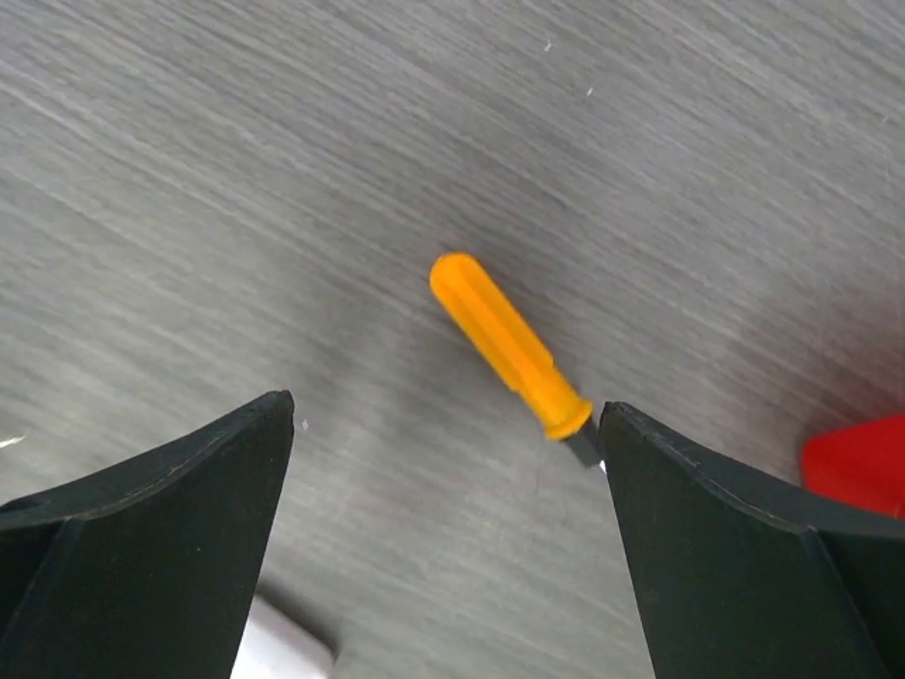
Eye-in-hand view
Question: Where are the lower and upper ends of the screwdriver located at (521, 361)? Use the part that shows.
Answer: (608, 468) and (438, 259)

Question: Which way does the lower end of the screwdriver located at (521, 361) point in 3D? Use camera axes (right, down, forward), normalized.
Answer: (0.64, 0.77, 0.10)

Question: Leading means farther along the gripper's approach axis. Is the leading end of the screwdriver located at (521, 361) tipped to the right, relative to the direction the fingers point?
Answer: no

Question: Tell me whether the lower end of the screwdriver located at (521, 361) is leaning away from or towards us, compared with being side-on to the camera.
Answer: away

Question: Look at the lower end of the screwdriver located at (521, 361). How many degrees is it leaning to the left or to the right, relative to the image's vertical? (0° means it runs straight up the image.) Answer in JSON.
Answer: {"direction": "right", "degrees": 39}

